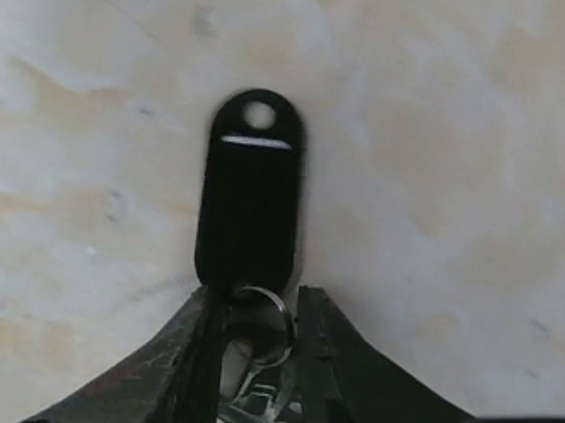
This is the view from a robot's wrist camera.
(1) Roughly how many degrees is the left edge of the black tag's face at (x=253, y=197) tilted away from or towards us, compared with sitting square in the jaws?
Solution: away from us by 2°
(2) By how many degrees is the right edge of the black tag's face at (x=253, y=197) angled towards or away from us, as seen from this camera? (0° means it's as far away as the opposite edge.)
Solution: towards us by 3°
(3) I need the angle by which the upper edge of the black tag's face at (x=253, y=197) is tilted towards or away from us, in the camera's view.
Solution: away from us by 4°
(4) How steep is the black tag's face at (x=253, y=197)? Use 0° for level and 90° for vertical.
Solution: 3°
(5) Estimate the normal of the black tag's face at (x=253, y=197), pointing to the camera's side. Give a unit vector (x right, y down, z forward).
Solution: (-0.02, -0.04, -1.00)
